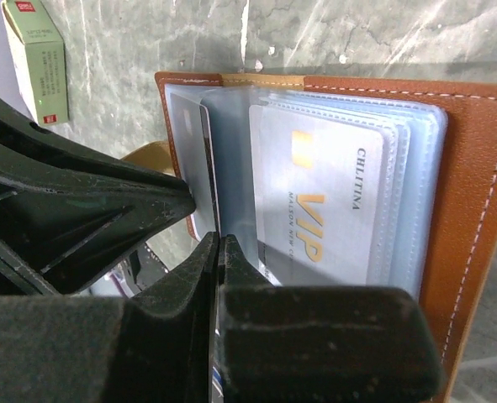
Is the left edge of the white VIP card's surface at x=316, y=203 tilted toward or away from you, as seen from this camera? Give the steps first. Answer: Normal (right, down, forward): [-0.79, 0.34, -0.51]
Result: away from me
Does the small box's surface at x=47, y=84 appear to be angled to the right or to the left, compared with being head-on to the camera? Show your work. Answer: Normal (right, down, forward): [0.53, 0.82, -0.20]
Result: to the right
